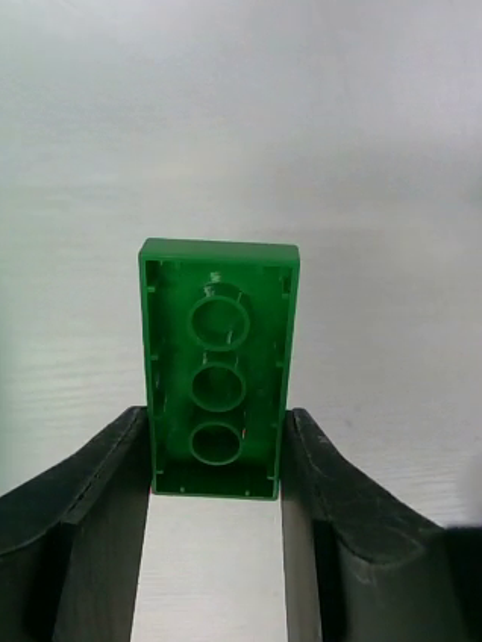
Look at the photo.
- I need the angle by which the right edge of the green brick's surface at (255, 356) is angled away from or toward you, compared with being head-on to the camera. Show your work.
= Normal (right, down, forward): (-0.05, 0.44, -0.90)
Result: toward by 2°
